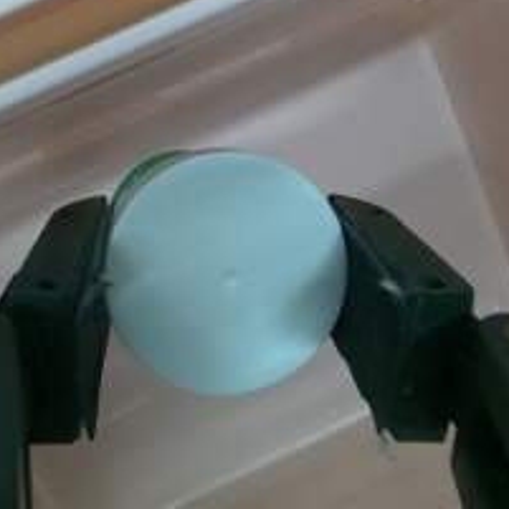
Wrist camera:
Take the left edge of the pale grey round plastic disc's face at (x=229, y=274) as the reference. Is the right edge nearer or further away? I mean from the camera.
Further away
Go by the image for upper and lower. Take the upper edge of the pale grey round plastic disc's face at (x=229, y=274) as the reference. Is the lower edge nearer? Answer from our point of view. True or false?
False
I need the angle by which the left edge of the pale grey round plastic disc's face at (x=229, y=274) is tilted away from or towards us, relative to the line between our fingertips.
3° towards
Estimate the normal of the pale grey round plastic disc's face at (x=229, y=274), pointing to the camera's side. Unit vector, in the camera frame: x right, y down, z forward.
x=0.21, y=0.16, z=-0.96
